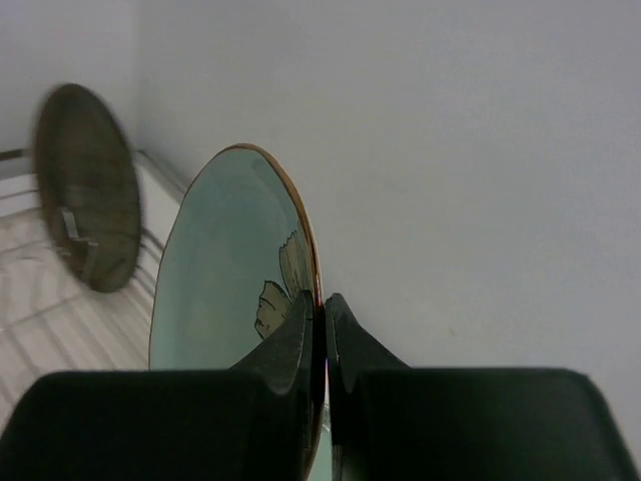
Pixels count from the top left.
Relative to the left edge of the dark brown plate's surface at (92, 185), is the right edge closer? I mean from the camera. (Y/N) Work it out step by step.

Normal (right, down, forward): x=-0.55, y=0.20, z=-0.81
Result: Y

